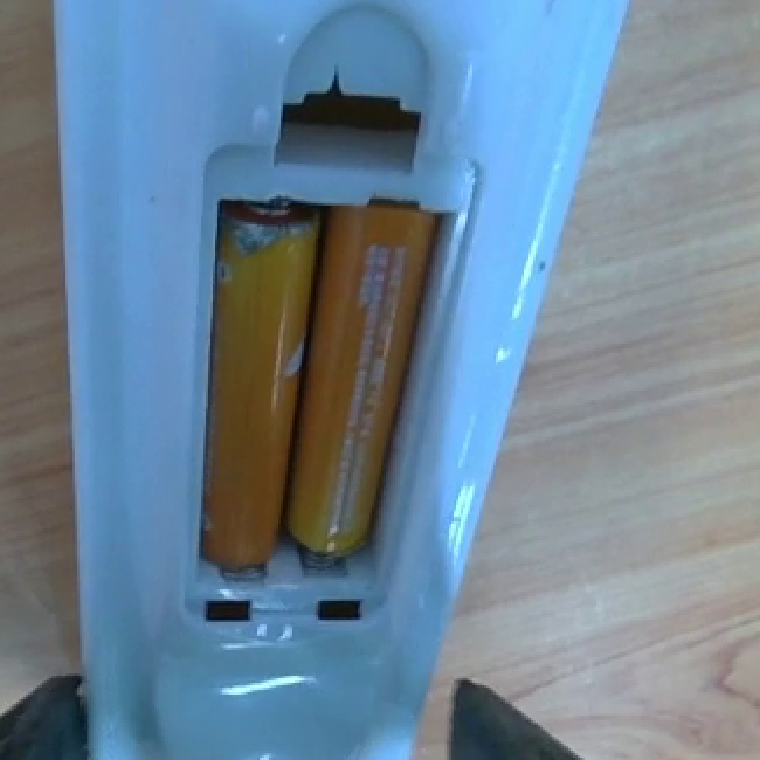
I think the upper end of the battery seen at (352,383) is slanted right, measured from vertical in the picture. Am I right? yes
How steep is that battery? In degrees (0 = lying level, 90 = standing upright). 1 degree
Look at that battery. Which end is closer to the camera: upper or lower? the upper end
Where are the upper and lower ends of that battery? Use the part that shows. (386,201) and (321,554)
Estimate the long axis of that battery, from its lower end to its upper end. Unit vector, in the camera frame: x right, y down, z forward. x=0.17, y=-0.86, z=-0.48
